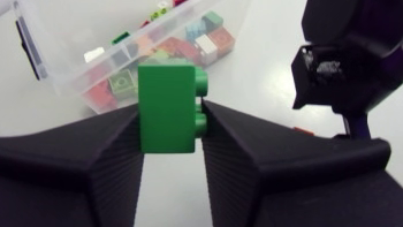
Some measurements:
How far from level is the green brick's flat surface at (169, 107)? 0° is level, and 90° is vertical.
39°
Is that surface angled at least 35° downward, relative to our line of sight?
no
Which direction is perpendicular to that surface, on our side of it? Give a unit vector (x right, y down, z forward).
(0.15, 0.27, -0.95)
